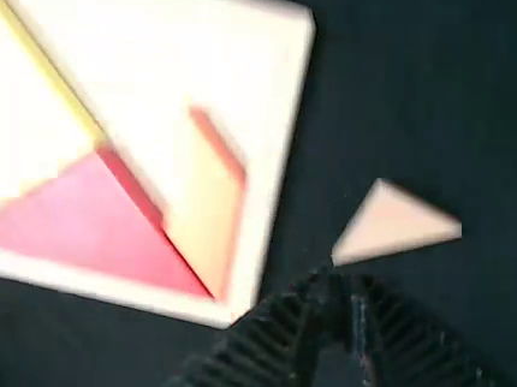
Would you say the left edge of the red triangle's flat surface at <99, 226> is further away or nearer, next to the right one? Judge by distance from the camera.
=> further away
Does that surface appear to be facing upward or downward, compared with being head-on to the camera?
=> down
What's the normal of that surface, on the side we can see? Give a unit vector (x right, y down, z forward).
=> x=-0.20, y=0.28, z=-0.94
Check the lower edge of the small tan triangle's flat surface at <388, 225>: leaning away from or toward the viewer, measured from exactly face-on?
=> away
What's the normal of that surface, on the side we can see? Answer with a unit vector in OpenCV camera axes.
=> x=-0.24, y=0.33, z=-0.91
